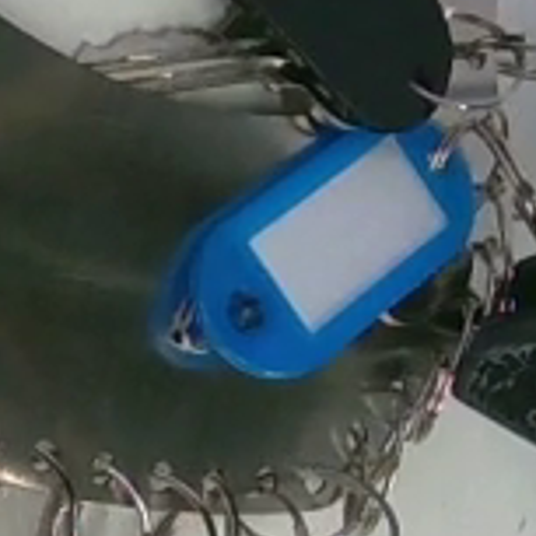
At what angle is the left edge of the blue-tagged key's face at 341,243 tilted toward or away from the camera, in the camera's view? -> 38° toward the camera
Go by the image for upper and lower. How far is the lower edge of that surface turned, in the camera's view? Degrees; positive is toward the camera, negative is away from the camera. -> 14
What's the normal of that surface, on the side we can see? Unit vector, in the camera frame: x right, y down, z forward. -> [0.57, -0.18, -0.80]
